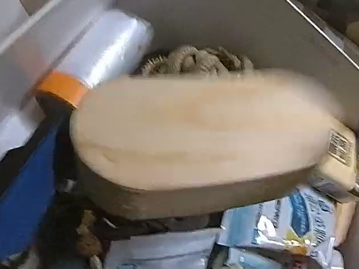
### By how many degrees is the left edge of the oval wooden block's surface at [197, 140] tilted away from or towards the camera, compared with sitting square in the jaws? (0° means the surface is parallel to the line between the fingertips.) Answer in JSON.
{"direction": "towards", "degrees": 4}

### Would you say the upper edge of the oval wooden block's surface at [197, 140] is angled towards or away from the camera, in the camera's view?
Away

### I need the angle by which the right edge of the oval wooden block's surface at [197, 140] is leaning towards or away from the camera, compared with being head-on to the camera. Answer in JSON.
{"direction": "away", "degrees": 2}

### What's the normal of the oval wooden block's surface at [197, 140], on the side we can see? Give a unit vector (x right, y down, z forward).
x=0.00, y=-0.51, z=-0.86

